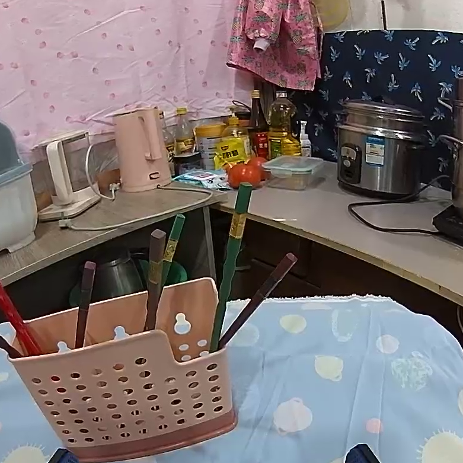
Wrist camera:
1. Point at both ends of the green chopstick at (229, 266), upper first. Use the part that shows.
(246, 182) and (213, 352)
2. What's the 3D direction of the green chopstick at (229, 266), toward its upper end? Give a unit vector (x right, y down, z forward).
x=0.17, y=-0.91, z=-0.37
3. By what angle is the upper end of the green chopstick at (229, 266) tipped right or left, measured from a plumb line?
Right by 16°.
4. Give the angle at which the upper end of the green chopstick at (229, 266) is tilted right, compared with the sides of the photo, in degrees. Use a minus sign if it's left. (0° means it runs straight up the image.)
11
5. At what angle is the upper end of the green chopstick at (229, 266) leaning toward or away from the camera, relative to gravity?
0°.
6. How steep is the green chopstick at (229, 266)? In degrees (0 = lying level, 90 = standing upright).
74°.
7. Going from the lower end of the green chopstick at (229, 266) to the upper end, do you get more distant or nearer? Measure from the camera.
Nearer.
